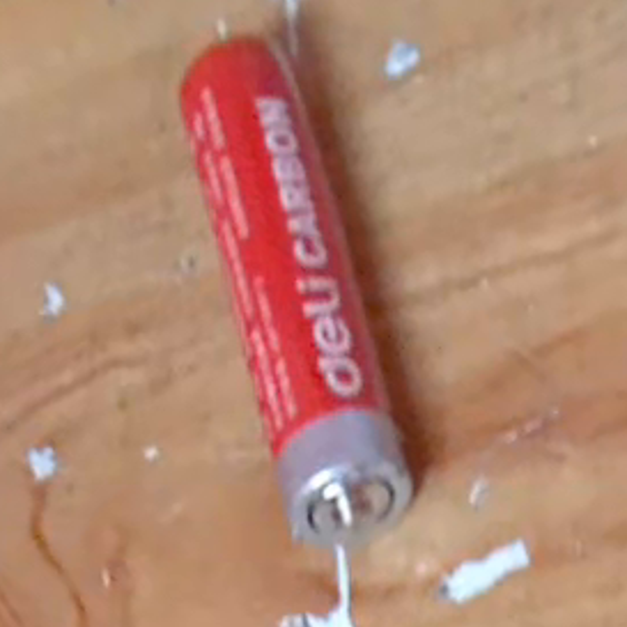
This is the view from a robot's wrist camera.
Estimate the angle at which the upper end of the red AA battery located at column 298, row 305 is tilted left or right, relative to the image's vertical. 14 degrees left
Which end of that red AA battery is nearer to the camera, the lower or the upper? the lower end
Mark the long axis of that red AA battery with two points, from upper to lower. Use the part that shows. column 230, row 37 and column 358, row 540
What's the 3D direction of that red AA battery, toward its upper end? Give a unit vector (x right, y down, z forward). [-0.23, -0.80, 0.56]
